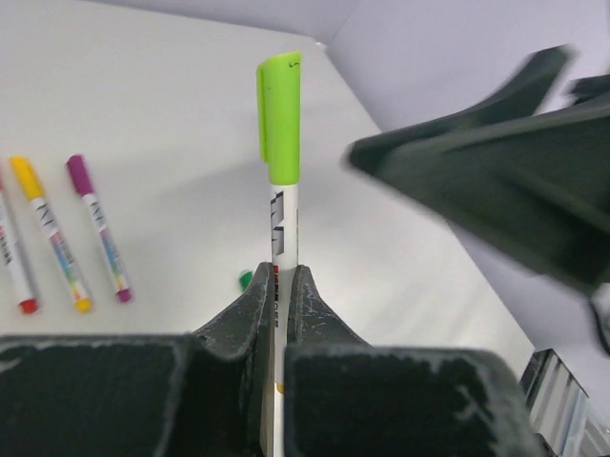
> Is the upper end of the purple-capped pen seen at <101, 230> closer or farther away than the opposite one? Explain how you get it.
Ends: upper <73, 155>; lower <128, 301>
Axis, lower to upper (right, down, forward): (-0.47, -0.85, 0.25)
Result: Farther away.
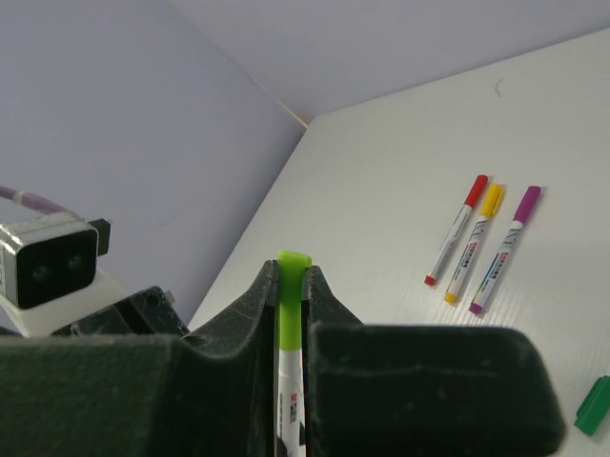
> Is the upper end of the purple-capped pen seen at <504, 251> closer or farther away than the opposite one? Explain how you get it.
Ends: upper <537, 186>; lower <473, 312>
Axis, lower to upper (right, down, forward): (0.53, -0.83, 0.18)
Result: Farther away.
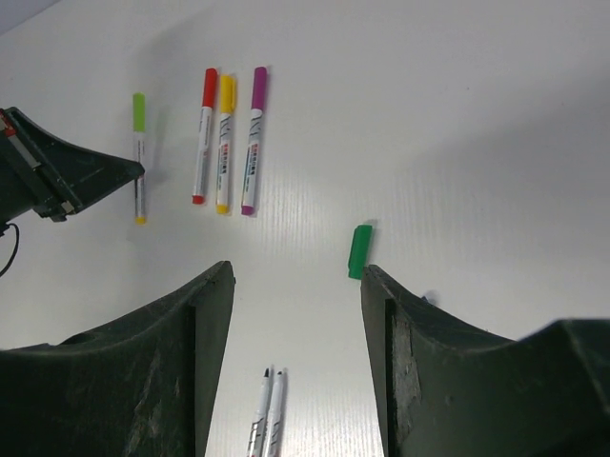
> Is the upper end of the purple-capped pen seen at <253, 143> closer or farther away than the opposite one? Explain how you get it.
Ends: upper <262, 66>; lower <246, 215>
Axis, lower to upper (right, down, forward): (0.08, -0.99, 0.13)
Result: Farther away.
